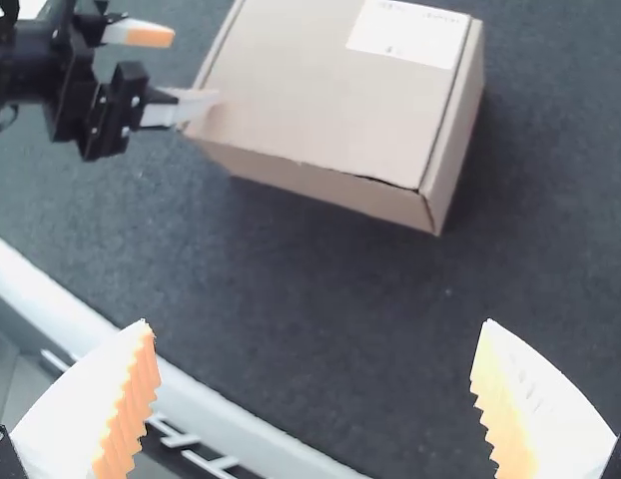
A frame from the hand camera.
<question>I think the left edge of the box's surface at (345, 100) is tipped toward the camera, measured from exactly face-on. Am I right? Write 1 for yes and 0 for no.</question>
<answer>0</answer>
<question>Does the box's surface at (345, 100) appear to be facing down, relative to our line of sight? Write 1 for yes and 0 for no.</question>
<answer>0</answer>
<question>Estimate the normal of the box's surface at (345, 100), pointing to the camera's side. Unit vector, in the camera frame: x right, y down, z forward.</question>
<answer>[-0.32, -0.21, -0.92]</answer>
